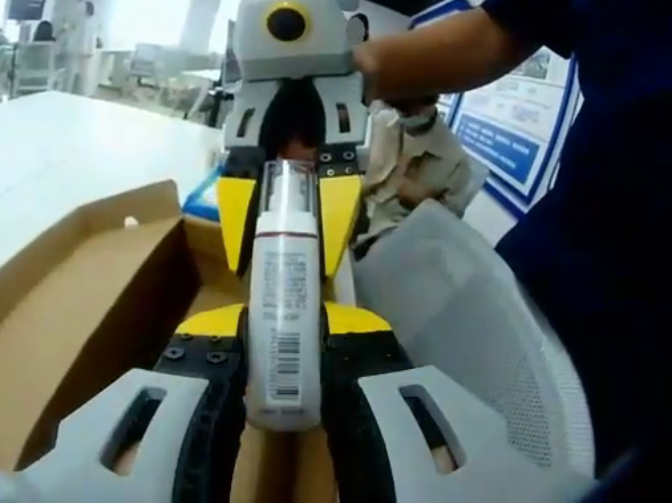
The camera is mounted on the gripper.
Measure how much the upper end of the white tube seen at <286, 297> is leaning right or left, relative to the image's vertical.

right by 1 degree

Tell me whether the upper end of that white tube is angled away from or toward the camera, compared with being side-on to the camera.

away

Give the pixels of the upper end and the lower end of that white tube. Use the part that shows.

<289, 161> and <282, 430>

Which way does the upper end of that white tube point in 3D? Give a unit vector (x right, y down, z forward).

(-0.07, -0.92, 0.39)

